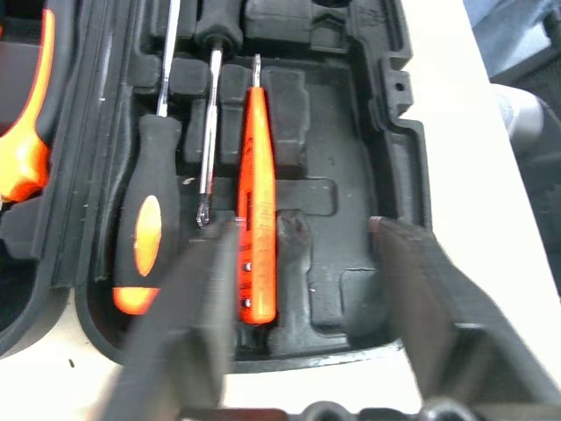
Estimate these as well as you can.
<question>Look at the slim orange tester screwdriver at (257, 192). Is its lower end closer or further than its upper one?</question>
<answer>closer</answer>
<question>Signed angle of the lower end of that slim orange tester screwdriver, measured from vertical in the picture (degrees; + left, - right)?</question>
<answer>0</answer>
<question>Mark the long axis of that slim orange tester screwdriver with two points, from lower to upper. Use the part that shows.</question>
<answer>(257, 325) and (257, 54)</answer>
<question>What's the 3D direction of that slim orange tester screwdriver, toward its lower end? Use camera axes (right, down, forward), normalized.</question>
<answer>[0.02, 0.95, -0.30]</answer>
